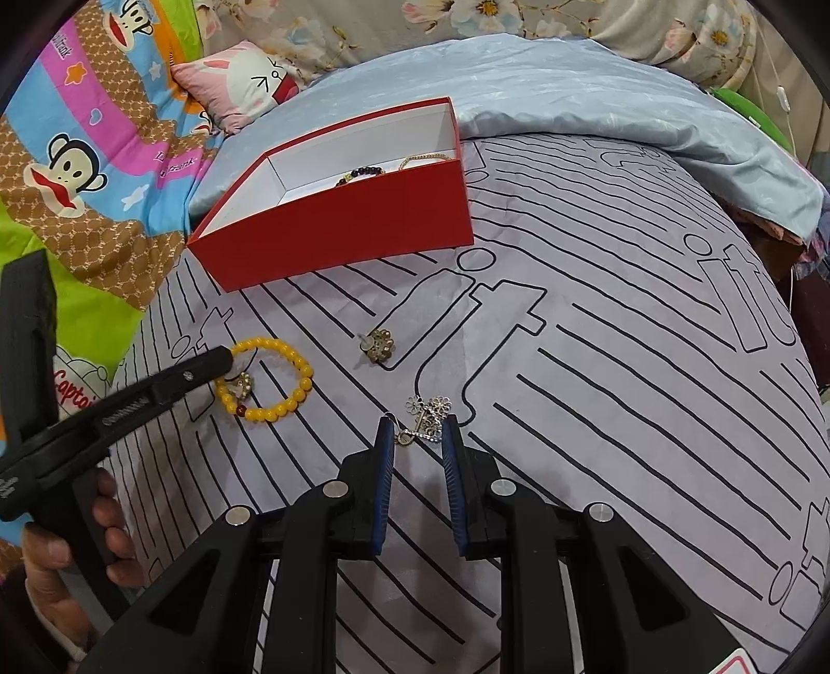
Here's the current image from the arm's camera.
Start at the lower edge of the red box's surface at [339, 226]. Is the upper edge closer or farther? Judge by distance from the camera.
closer

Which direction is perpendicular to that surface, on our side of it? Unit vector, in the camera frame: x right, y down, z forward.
(-0.05, 0.84, -0.54)

